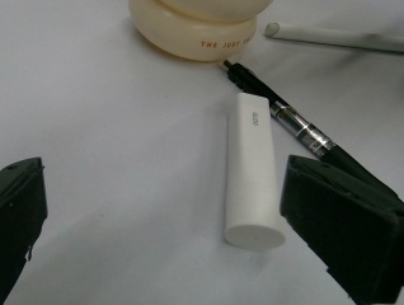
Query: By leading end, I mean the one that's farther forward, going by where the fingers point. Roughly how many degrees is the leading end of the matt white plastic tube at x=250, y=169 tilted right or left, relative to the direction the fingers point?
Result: Right by 16°
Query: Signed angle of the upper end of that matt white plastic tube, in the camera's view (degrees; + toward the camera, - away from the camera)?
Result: -41
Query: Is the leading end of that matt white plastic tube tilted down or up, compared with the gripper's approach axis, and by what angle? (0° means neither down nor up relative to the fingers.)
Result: Up by 33°
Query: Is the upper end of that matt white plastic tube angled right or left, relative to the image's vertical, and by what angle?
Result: Left by 2°
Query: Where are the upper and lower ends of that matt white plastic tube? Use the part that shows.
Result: x=247, y=92 and x=253, y=250
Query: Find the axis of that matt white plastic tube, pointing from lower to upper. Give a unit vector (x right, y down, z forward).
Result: (0.07, -0.75, 0.65)
